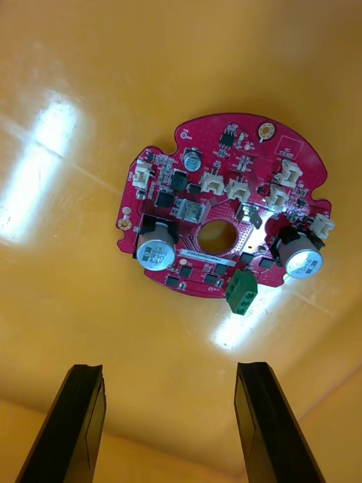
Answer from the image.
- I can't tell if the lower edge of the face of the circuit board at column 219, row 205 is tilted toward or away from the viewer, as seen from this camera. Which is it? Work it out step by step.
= Normal (right, down, forward): (0.04, 0.53, -0.85)
Result: away
